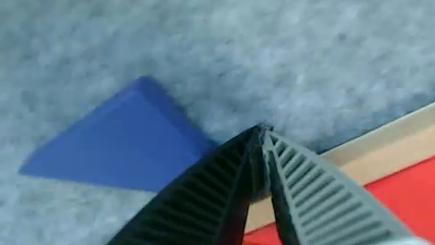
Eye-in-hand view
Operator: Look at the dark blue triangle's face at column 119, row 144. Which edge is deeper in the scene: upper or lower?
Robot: Lower
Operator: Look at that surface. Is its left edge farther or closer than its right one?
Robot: Farther
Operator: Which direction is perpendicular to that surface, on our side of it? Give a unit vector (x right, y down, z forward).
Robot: (-0.16, 0.58, -0.80)
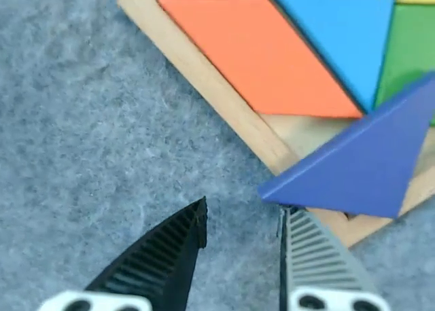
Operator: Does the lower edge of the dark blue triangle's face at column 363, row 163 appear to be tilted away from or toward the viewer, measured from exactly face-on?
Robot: Away
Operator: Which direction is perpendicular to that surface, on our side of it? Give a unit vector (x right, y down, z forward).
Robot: (-0.03, 0.33, -0.94)
